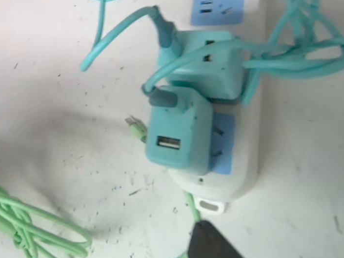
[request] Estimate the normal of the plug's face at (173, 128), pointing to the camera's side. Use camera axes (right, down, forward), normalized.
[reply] x=-0.29, y=-0.12, z=-0.95
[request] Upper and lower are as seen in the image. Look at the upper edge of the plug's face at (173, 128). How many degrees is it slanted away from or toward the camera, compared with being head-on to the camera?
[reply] 7° away from the camera.
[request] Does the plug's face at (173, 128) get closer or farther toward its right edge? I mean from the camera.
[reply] Closer.
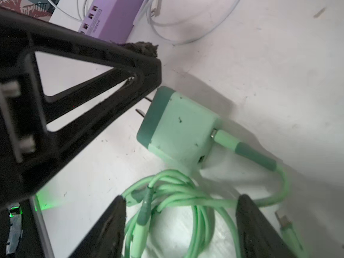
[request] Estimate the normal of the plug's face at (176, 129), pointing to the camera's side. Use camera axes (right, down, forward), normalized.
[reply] x=-0.34, y=0.01, z=-0.94
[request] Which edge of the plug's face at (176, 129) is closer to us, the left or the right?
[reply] The right edge.
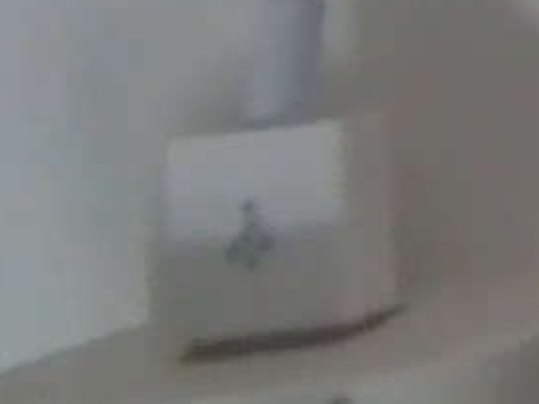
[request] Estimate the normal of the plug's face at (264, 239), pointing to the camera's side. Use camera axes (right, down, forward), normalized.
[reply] x=-0.63, y=0.09, z=-0.77
